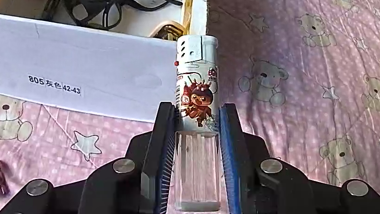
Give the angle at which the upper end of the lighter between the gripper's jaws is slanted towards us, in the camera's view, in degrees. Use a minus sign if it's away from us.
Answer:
-16
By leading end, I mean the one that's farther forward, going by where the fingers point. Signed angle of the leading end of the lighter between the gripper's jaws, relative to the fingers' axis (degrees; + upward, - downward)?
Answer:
43
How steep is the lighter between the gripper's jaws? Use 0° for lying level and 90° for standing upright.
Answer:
6°
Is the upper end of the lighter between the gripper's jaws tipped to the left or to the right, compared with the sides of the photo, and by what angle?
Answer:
0°
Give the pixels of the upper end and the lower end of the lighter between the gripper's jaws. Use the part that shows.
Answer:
column 197, row 35 and column 197, row 211
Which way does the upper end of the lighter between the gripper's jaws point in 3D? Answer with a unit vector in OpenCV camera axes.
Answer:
(0.01, -0.95, 0.31)
